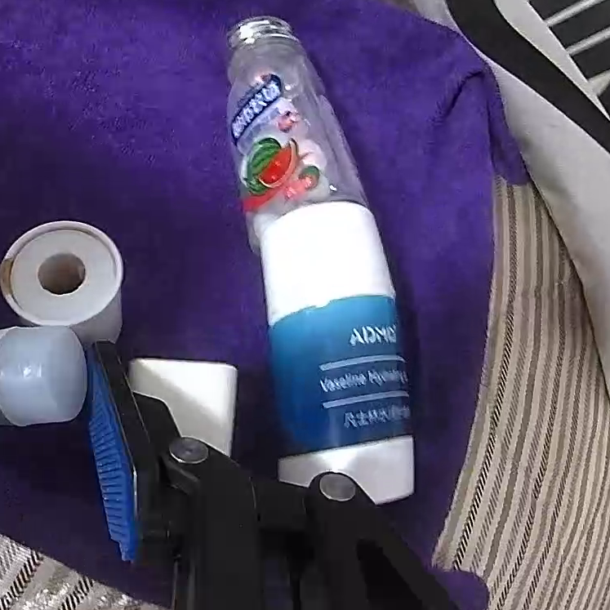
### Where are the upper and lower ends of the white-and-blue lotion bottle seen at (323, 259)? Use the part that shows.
(248, 18) and (350, 510)

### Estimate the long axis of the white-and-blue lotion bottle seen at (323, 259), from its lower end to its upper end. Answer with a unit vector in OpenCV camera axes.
[-0.17, -0.93, 0.32]

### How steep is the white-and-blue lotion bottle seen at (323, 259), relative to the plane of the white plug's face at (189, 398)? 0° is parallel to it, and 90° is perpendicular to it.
3°

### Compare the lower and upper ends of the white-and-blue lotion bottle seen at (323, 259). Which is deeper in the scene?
the upper end

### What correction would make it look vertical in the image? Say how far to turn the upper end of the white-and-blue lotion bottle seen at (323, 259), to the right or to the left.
turn it to the right by 12°

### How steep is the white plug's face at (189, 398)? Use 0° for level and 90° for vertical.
1°

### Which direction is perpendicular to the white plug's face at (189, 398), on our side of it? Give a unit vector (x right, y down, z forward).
[0.28, -0.31, -0.91]

